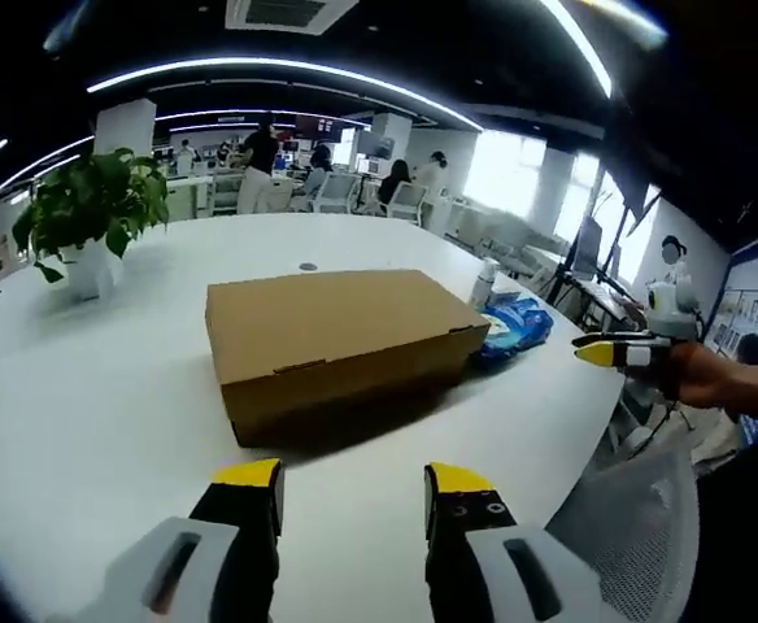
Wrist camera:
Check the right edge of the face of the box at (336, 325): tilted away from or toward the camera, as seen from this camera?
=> away
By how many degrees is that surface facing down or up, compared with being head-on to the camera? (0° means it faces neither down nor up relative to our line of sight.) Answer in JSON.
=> {"direction": "up", "degrees": 56}
